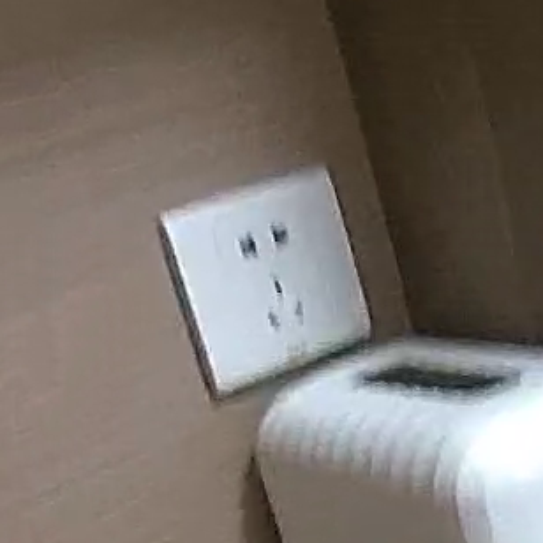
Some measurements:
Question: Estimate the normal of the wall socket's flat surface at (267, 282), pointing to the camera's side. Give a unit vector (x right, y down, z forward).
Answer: x=0.45, y=-0.04, z=-0.89

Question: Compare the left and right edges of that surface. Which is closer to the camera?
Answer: Left

